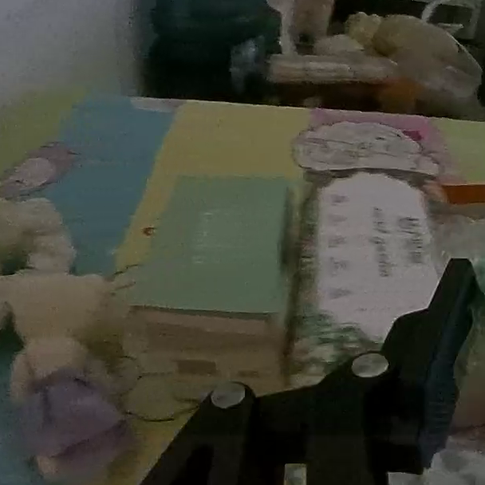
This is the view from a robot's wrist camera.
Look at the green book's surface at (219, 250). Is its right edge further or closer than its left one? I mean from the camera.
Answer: Closer.
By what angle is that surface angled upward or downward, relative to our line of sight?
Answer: Up by 48°.
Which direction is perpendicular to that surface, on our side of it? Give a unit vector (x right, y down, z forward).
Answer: x=-0.12, y=-0.75, z=-0.65
